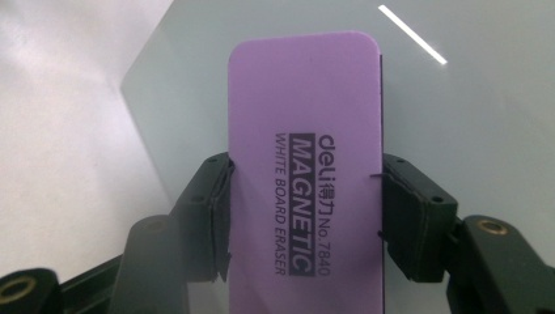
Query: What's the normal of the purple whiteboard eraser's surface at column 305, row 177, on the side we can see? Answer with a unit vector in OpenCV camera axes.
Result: (-0.15, -0.08, -0.99)
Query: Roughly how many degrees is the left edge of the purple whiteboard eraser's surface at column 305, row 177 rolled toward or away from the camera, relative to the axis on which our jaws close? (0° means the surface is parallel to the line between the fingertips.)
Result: 9 degrees away from the camera
